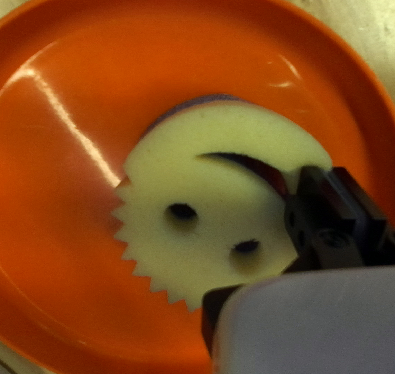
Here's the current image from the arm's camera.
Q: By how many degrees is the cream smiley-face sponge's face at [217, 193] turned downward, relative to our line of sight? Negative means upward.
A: 30
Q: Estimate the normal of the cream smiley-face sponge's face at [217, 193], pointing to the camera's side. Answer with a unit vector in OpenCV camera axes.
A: (-0.01, 0.48, -0.88)
